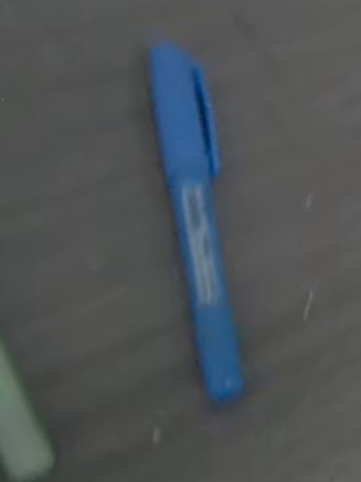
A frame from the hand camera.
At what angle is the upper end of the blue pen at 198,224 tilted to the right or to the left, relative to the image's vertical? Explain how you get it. Ends: upper 173,41; lower 222,403
Result: left by 8°
